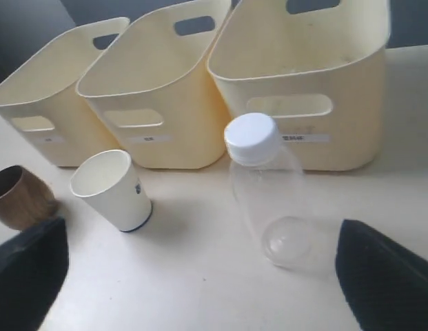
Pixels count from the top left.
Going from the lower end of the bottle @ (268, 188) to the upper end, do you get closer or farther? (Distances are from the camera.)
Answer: closer
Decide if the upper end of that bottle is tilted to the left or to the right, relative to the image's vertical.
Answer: to the left
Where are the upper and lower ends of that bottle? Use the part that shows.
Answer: (248, 113) and (291, 269)
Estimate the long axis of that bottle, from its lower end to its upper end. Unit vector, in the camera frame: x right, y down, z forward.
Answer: x=-0.28, y=-0.70, z=-0.65
